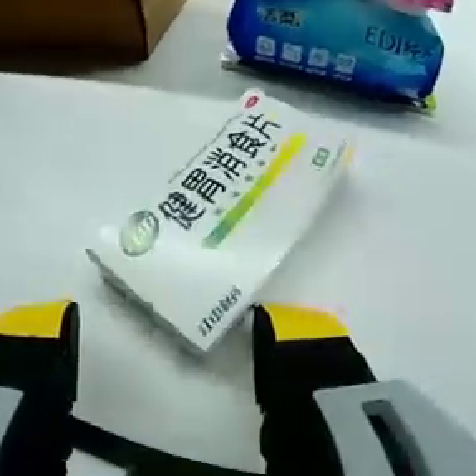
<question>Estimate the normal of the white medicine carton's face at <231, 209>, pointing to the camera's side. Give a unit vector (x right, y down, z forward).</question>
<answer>[0.07, -0.42, -0.90]</answer>
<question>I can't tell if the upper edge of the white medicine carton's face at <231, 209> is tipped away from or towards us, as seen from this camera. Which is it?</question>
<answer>away from us</answer>
